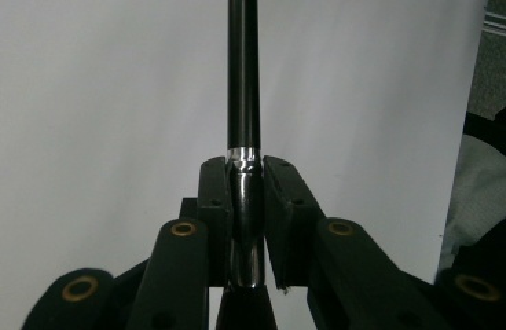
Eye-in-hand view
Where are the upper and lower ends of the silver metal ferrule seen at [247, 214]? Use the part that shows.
[245, 147] and [249, 286]
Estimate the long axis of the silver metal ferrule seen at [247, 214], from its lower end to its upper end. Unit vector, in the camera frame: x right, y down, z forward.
x=-0.04, y=-1.00, z=0.08
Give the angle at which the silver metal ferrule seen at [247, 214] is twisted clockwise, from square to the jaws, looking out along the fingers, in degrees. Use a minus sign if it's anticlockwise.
-2
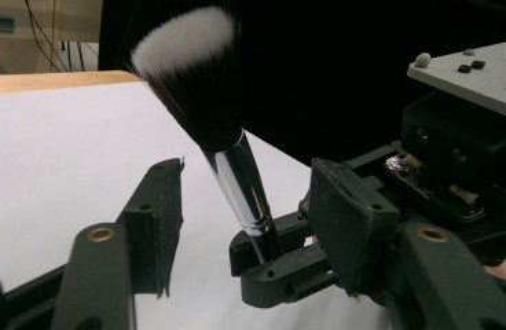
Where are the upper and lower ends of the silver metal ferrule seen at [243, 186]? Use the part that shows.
[225, 139] and [261, 234]
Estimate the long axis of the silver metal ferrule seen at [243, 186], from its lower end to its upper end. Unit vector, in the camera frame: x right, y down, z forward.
x=-0.21, y=-0.67, z=-0.72
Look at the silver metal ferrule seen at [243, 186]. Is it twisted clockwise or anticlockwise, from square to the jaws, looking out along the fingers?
anticlockwise
